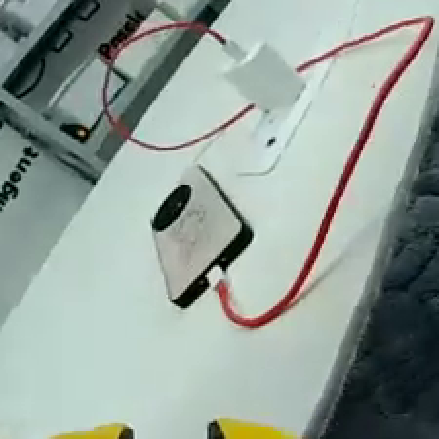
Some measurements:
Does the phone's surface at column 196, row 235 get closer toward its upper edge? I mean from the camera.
No.
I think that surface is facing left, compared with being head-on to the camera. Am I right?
Yes.
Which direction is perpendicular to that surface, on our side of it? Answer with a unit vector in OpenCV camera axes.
x=-0.70, y=-0.56, z=-0.45
